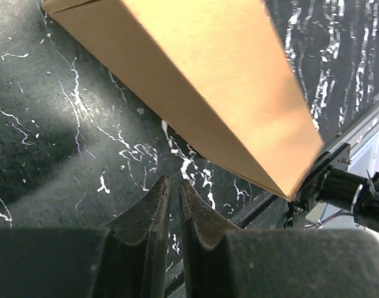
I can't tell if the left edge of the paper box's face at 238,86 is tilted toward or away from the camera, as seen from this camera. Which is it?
Toward
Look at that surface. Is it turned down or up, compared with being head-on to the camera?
Down
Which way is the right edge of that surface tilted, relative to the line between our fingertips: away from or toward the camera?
Away
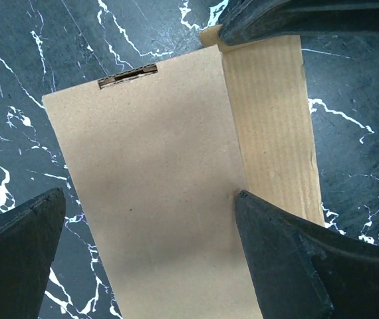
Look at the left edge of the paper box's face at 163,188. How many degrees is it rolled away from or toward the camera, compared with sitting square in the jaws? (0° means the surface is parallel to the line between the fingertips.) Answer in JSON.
{"direction": "away", "degrees": 5}
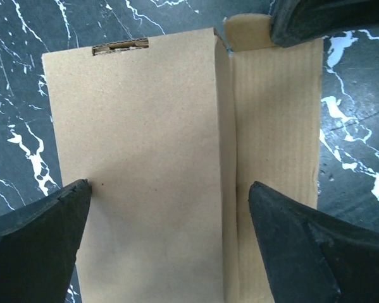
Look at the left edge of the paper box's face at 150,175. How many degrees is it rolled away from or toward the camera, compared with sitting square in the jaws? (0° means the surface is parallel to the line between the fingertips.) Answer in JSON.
{"direction": "away", "degrees": 14}
